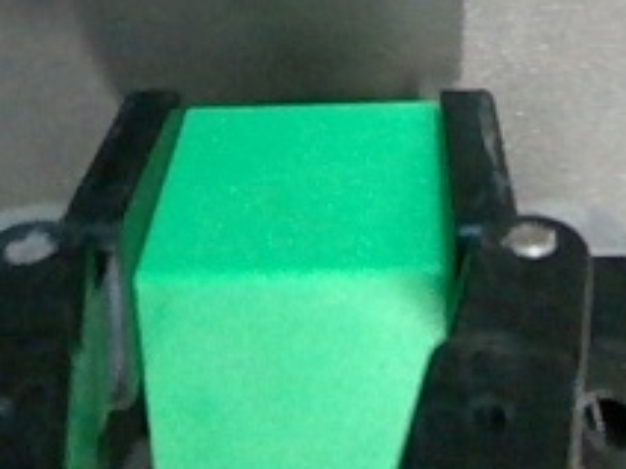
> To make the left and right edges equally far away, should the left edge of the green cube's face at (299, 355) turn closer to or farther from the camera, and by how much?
Turn it 3 degrees closer to the camera
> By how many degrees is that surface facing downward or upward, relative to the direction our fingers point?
8 degrees downward
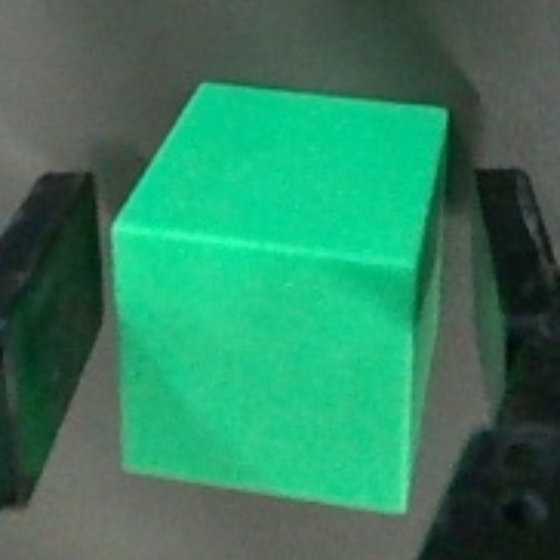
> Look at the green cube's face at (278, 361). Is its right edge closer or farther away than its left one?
Closer
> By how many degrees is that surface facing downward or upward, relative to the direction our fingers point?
9 degrees downward
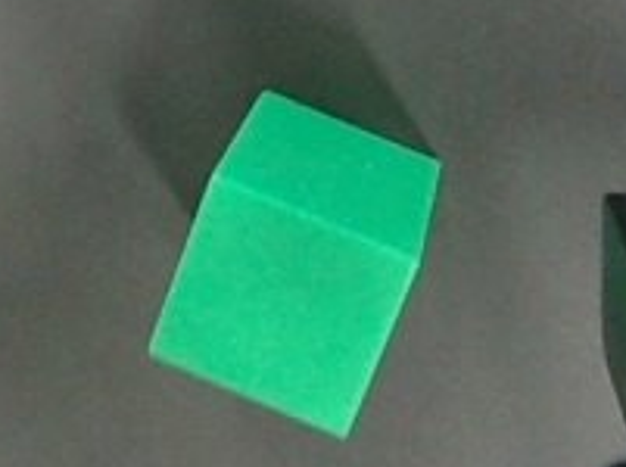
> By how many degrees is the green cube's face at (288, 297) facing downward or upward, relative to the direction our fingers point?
2 degrees downward
